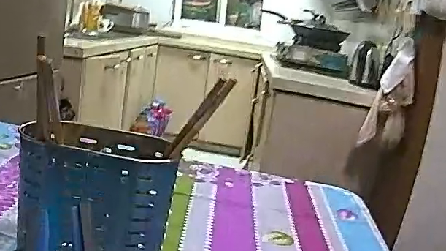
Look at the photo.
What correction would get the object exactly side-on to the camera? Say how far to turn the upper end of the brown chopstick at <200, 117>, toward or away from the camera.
turn it away from the camera by 15°
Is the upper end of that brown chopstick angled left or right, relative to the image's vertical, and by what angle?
right by 38°
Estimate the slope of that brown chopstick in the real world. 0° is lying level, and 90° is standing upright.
62°
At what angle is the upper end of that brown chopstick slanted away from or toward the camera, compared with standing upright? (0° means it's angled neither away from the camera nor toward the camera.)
toward the camera by 4°
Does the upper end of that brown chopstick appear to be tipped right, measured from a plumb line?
yes
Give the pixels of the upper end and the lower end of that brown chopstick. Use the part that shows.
<231, 76> and <168, 158>
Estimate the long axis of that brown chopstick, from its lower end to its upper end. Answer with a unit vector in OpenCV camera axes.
x=0.62, y=-0.75, z=-0.24
